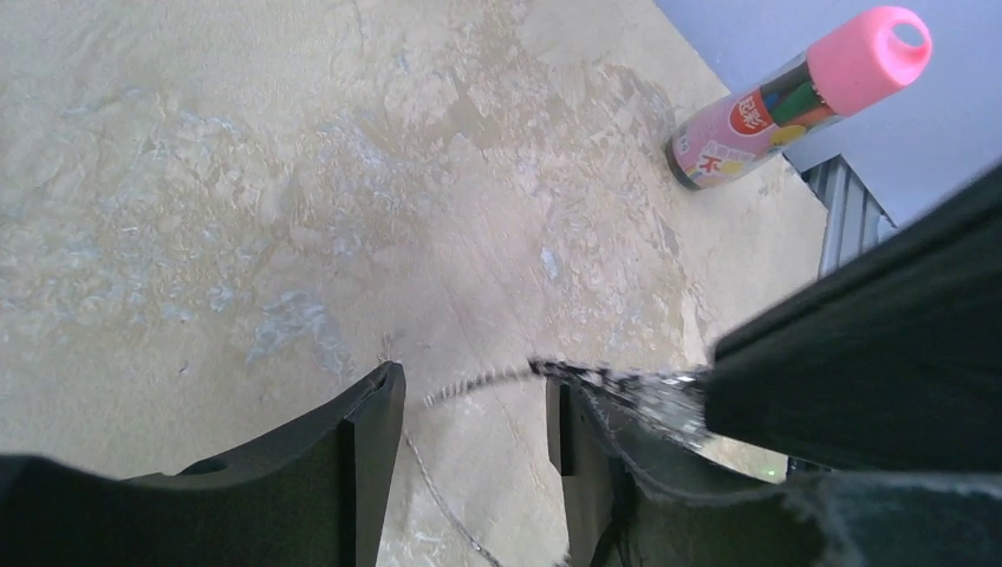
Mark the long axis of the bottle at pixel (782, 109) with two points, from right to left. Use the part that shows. (924, 23) and (673, 174)
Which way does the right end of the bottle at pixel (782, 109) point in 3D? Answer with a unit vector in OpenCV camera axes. [0.51, -0.30, -0.81]
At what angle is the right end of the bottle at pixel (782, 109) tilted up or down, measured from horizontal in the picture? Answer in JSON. {"direction": "up", "degrees": 31}
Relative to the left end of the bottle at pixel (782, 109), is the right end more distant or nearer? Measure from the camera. nearer
